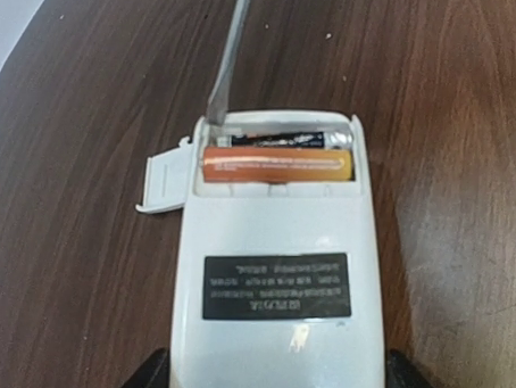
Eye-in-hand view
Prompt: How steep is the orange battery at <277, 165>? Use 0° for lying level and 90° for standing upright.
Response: 28°.

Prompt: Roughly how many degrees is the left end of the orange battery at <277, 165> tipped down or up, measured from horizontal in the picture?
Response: 1° up.

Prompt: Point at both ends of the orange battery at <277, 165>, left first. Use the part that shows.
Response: <202, 164> and <351, 166>

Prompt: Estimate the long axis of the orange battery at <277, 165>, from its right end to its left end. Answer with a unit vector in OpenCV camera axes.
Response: [-1.00, -0.01, 0.02]

